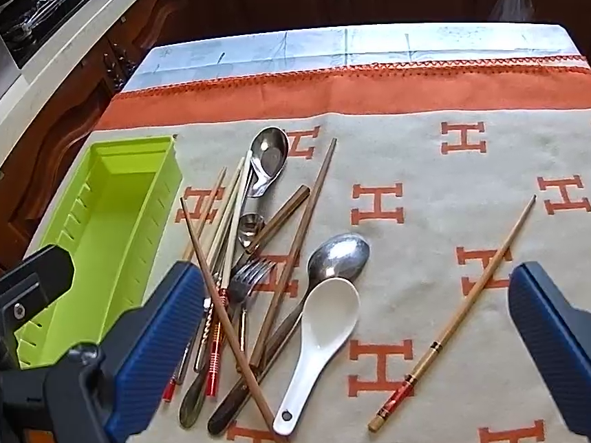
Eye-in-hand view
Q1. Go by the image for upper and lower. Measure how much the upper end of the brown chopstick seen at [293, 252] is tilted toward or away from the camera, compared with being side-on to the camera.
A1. 30° away

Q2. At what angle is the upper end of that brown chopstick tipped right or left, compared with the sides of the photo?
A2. 20° right

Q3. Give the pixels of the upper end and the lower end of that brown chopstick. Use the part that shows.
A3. [335, 138] and [253, 365]

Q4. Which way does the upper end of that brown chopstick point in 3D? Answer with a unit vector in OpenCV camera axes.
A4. x=0.31, y=-0.80, z=0.52

